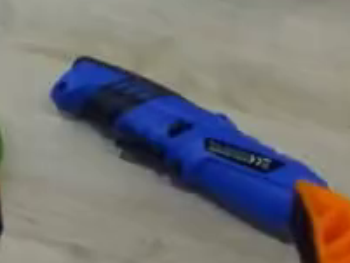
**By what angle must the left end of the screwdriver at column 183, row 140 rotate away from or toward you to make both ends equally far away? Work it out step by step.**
Ends: left column 60, row 72; right column 310, row 210
Axis, right to left (right, down, forward): [-0.87, -0.48, 0.13]
Result: Turn it 7 deg toward me.

